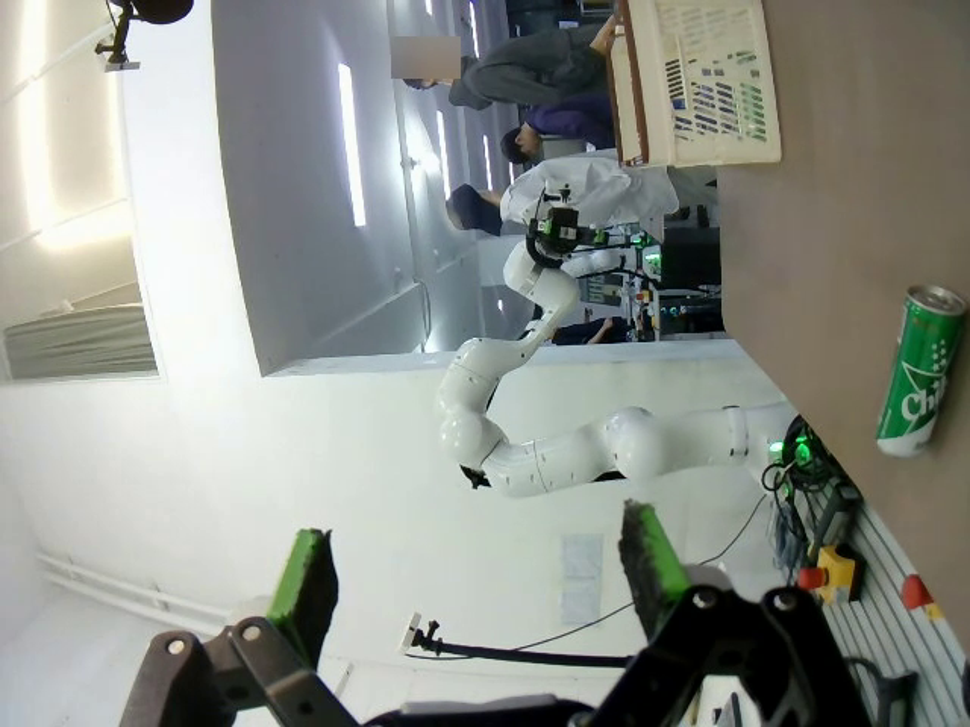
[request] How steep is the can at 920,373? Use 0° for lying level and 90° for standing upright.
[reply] 3°
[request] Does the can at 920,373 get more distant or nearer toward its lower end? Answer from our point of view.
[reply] More distant
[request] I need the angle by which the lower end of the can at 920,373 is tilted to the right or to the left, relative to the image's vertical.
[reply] To the left by 14°
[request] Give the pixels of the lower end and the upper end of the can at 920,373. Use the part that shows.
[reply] 895,457 and 938,287
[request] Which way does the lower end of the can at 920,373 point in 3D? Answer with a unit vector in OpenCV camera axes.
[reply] (0.07, 0.91, 0.41)
